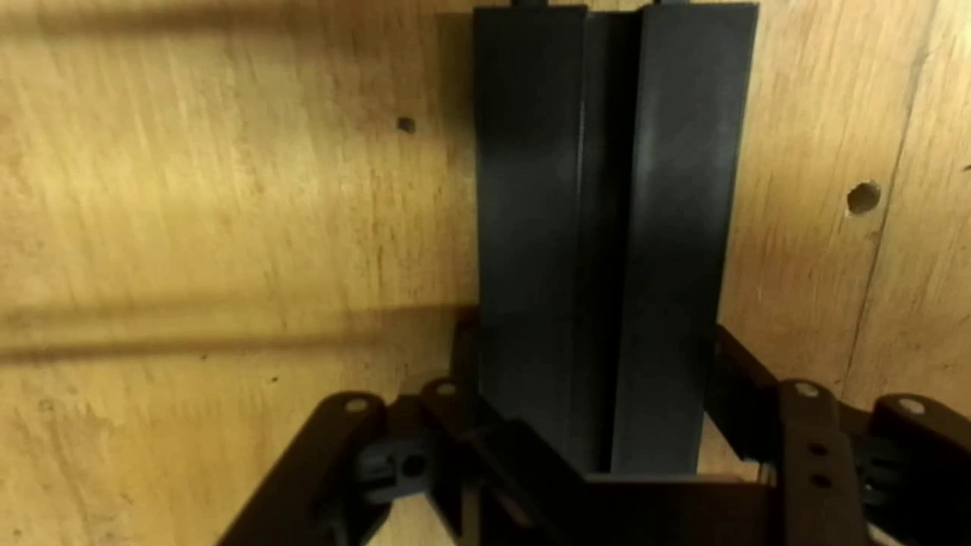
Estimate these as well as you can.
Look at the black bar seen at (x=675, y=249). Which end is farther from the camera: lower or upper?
the lower end
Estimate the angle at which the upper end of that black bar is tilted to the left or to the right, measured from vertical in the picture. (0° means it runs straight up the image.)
to the right by 6°
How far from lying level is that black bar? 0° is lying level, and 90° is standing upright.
1°
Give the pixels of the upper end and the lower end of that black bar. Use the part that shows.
(x=702, y=2) and (x=650, y=479)
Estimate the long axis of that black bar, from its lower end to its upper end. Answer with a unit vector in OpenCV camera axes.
(-0.02, -0.93, -0.36)
